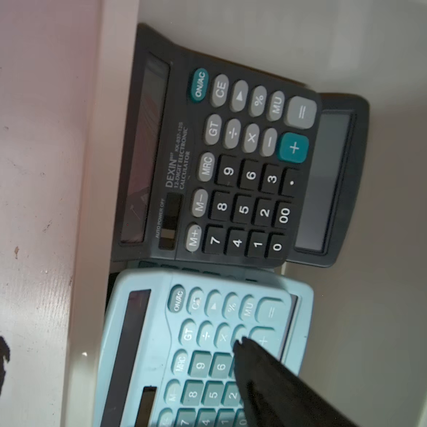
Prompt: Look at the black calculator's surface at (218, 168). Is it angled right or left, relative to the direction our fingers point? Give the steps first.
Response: Normal (right, down, forward): (0.56, 0.13, -0.82)
Fingers: (-0.32, -0.45, 0.83)
Result: right

